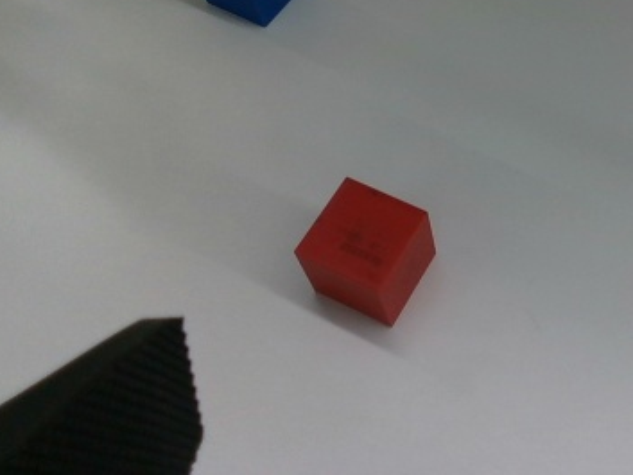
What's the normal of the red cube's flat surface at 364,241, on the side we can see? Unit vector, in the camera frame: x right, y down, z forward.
x=-0.25, y=-0.34, z=-0.91

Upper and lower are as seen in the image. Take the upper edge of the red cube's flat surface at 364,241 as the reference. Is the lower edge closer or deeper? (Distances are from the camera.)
Closer.

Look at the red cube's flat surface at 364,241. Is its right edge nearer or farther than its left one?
Nearer.

